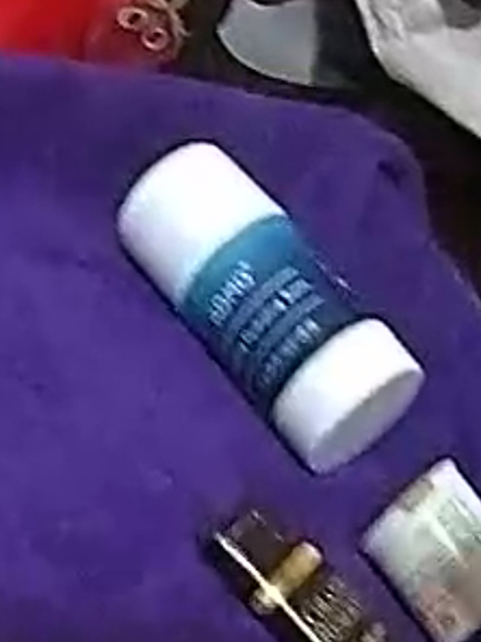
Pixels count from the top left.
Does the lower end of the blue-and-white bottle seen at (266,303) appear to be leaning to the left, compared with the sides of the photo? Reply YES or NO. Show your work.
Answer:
Ends: lower (370,447); upper (154,164)
Result: NO
